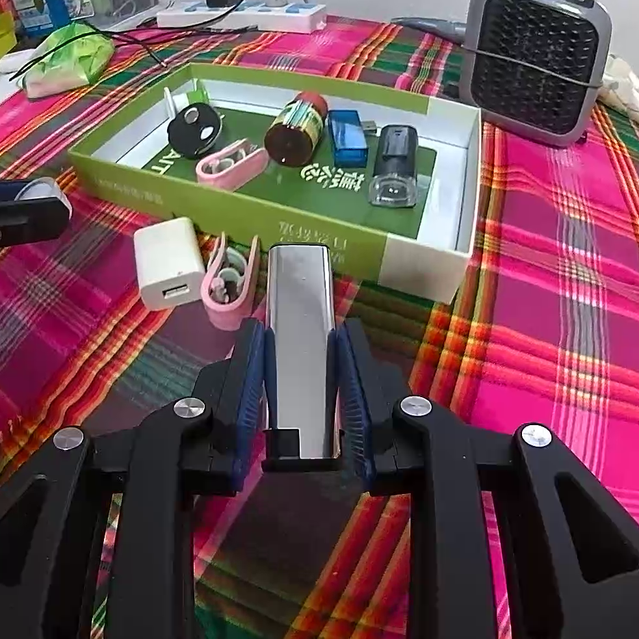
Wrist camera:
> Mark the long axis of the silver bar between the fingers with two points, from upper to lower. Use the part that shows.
(297, 244) and (305, 468)
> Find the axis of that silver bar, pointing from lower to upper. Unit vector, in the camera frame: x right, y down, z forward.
[-0.06, -0.86, 0.50]
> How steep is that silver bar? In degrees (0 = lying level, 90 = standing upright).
2°
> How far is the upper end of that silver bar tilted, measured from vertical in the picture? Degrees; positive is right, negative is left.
-2
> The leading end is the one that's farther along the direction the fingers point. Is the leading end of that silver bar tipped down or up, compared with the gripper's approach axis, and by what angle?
32° up
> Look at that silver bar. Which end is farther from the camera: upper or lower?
Upper
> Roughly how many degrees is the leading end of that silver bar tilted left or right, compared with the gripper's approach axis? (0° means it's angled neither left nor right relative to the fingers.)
2° left
